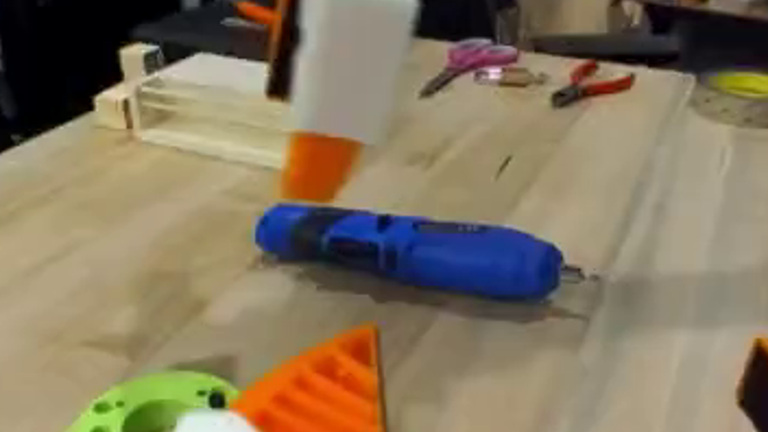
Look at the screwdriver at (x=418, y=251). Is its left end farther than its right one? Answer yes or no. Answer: Yes.
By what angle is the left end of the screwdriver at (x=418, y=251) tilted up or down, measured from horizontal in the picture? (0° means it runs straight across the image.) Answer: Up by 10 degrees.
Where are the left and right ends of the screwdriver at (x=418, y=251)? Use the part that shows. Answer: (x=257, y=224) and (x=583, y=279)
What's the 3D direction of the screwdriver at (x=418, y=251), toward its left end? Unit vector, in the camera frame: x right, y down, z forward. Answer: (-0.93, -0.14, 0.34)
